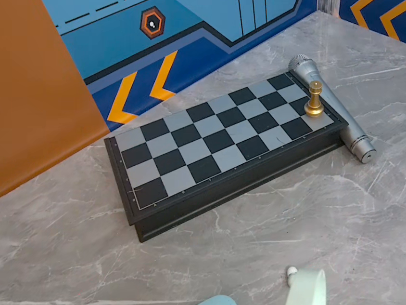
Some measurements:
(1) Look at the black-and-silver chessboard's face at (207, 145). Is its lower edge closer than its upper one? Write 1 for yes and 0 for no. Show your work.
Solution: Normal (right, down, forward): [-0.19, -0.70, -0.68]
Result: 1
